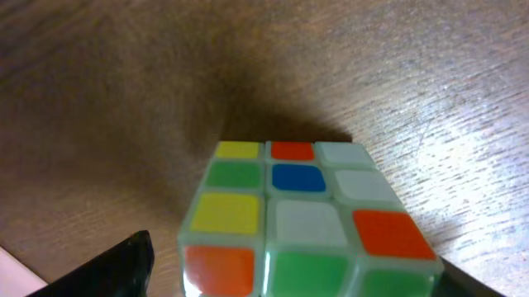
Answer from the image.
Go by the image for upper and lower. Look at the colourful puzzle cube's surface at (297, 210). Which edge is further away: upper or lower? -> The upper edge.
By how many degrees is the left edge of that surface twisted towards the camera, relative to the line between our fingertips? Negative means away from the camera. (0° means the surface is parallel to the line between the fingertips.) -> 3
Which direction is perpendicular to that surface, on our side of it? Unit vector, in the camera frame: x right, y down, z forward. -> x=0.07, y=-0.89, z=-0.45
